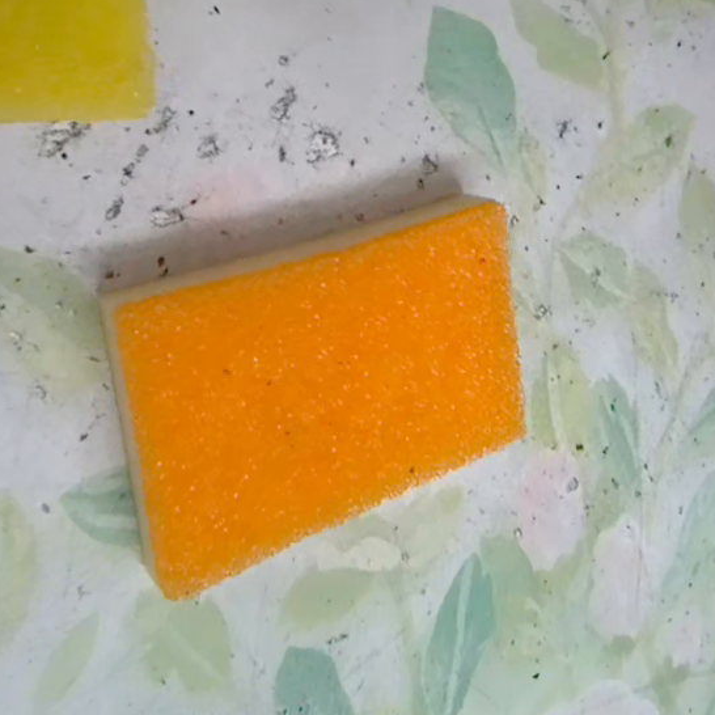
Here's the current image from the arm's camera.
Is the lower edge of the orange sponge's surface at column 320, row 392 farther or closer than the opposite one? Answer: Farther.
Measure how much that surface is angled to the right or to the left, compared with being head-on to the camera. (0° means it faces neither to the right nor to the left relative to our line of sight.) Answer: 28 deg right.
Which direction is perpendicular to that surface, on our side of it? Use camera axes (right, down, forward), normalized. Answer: [0.49, 0.23, -0.84]
